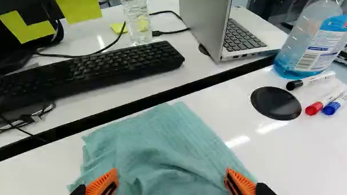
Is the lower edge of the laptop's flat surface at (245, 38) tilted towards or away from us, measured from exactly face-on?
towards us
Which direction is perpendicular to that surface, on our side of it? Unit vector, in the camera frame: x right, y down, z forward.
x=0.00, y=-0.75, z=-0.66
